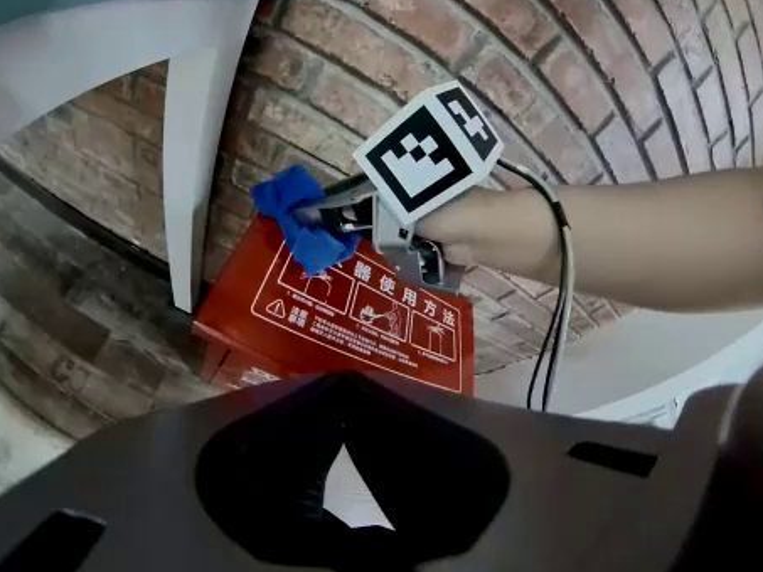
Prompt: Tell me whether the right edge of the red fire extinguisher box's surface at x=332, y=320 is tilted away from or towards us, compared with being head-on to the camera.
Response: Away.

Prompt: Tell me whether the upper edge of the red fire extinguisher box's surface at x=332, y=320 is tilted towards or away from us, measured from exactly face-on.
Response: Away.

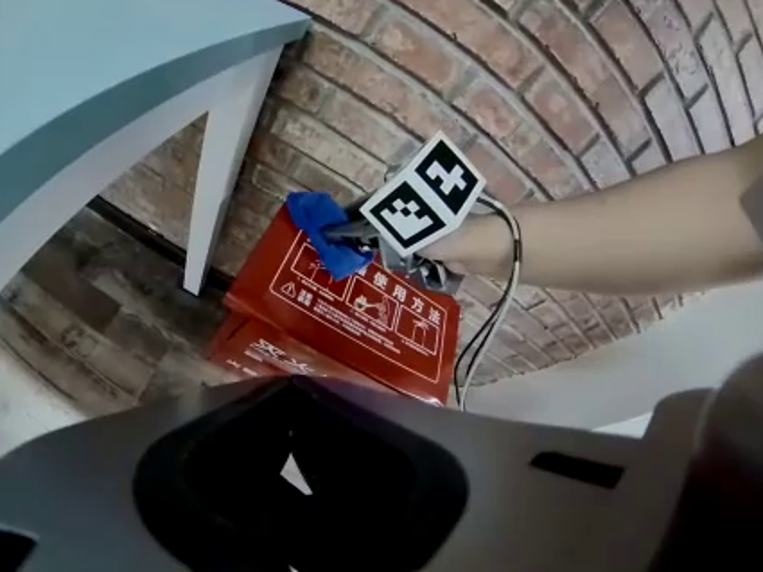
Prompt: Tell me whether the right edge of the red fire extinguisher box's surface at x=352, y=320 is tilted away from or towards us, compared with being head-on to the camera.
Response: Away.

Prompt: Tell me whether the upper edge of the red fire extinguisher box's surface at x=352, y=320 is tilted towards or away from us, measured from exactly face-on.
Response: Away.

